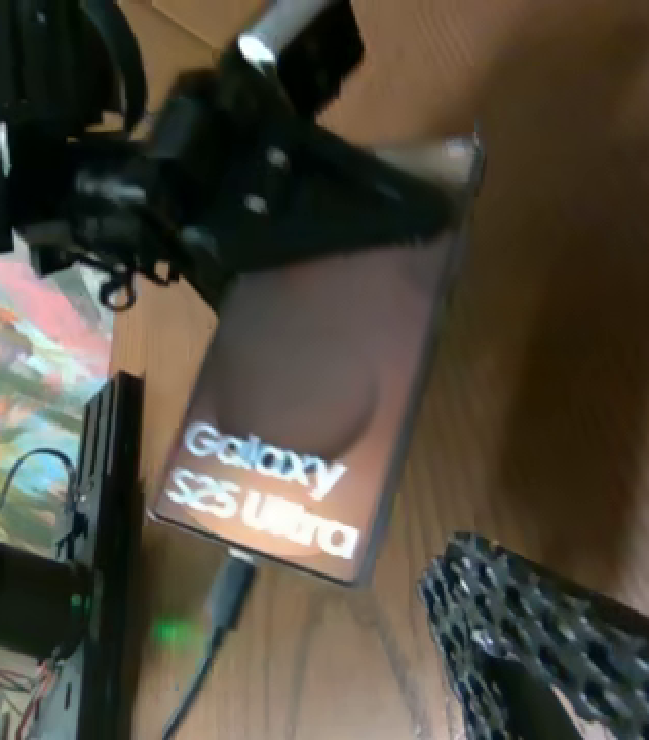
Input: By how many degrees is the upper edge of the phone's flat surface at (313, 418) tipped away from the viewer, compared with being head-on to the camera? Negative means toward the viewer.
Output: 19
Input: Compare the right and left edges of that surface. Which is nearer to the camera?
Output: the right edge
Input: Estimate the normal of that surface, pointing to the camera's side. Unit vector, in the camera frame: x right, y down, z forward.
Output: [-0.32, -0.37, -0.87]
